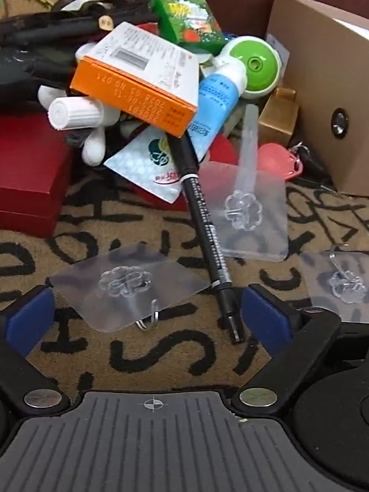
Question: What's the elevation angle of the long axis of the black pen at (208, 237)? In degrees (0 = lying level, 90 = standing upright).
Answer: 21°

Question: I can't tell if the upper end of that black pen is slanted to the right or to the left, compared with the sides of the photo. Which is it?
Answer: left

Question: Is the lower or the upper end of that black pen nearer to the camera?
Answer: lower

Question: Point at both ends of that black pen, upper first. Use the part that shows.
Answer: (174, 132) and (239, 342)

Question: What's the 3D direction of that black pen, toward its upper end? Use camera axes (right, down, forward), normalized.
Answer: (-0.26, -0.91, 0.32)

